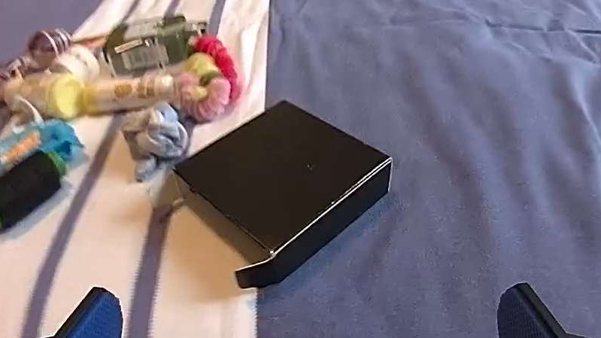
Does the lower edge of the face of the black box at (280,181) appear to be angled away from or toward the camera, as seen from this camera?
toward the camera
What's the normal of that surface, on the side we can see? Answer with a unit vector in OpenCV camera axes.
(-0.08, -0.72, -0.69)
